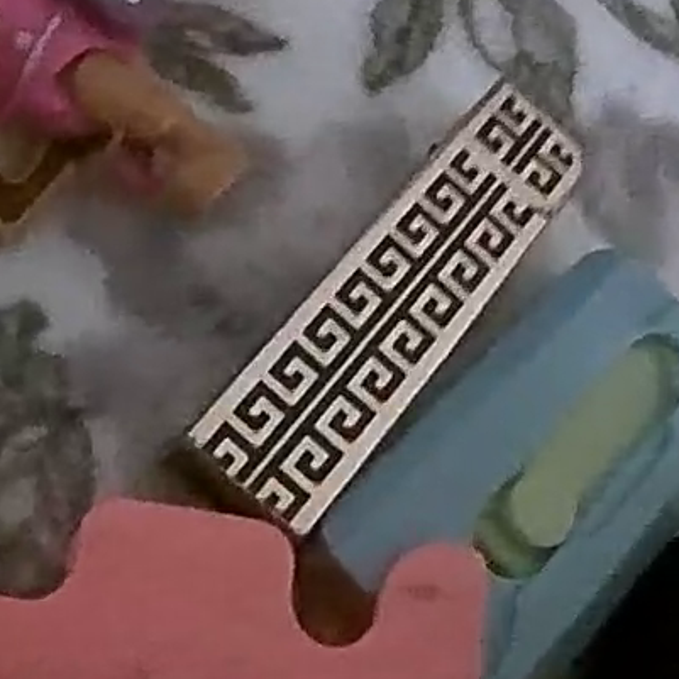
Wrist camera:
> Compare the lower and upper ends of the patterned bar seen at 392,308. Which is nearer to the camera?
lower
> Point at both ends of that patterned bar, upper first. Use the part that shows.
554,121 and 229,496
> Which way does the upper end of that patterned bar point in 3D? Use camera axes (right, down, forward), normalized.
x=0.60, y=-0.68, z=0.43
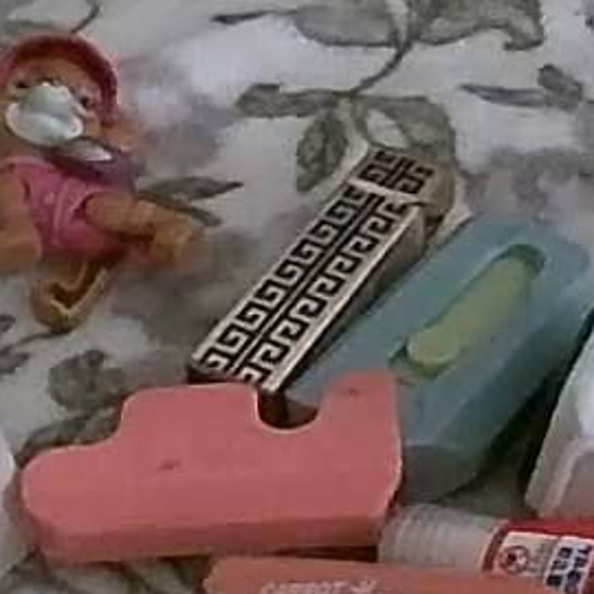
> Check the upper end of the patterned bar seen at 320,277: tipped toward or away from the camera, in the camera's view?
away
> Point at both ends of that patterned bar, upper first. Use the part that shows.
424,158 and 218,398
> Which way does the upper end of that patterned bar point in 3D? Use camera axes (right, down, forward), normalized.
x=0.51, y=-0.62, z=0.60
